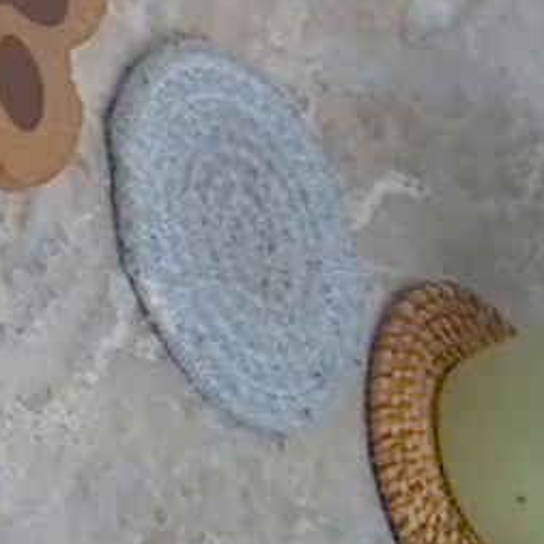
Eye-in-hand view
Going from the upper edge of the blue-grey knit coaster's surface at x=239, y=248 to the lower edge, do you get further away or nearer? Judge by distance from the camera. nearer
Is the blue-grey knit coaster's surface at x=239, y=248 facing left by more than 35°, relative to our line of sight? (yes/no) no
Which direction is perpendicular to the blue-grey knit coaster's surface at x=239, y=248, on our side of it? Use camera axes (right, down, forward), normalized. x=0.85, y=-0.22, z=-0.48
